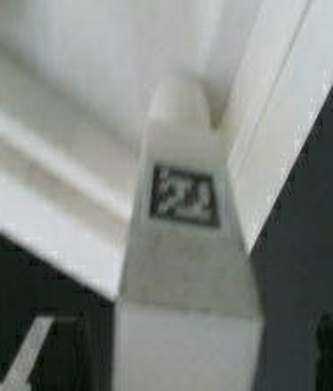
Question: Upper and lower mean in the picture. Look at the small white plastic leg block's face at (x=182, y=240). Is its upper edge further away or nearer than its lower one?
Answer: further away

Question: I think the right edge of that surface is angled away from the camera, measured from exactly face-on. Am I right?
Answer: yes

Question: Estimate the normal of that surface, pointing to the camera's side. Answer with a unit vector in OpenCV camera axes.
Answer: [0.10, -0.87, -0.49]

